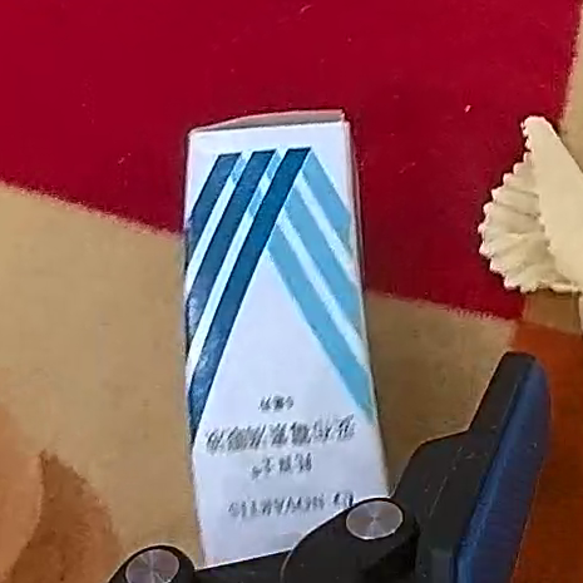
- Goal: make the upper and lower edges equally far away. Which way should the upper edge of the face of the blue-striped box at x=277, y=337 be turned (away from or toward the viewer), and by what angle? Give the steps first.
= Normal (right, down, forward): [-0.19, -0.36, -0.91]
Result: Turn it toward the viewer by 18°
